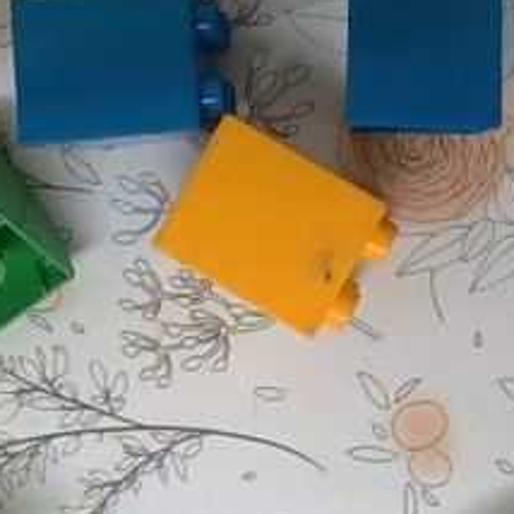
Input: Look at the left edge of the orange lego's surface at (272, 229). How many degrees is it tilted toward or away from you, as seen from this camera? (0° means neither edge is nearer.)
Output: 4 degrees away
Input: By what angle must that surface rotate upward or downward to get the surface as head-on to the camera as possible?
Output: turn it 3 degrees up
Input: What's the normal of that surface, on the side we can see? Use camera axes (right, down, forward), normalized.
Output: (-0.09, 0.09, -0.99)
